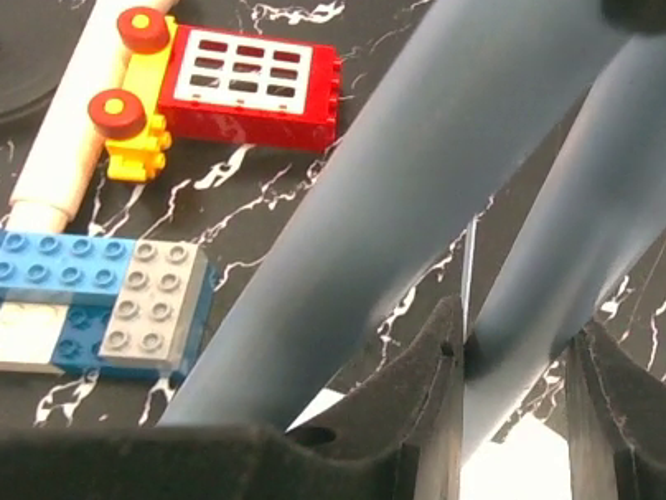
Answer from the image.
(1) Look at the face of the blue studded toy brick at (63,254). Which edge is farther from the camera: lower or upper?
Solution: The upper edge.
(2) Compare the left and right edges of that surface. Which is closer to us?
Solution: The right edge.
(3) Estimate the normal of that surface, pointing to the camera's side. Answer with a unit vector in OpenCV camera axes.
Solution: x=-0.12, y=-0.41, z=-0.90
